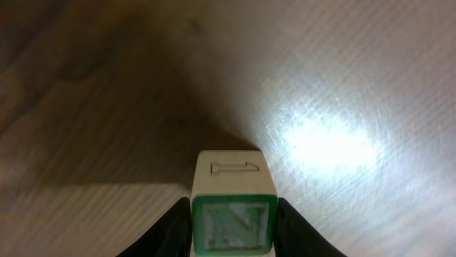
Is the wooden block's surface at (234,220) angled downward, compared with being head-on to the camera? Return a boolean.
true
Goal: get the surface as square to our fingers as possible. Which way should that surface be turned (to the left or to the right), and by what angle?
turn it left by 2 deg
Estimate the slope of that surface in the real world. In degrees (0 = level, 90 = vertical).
4 deg
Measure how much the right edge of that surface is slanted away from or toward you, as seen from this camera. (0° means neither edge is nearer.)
away by 3 deg
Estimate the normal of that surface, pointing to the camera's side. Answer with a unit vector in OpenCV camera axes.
[0.02, 0.30, -0.95]
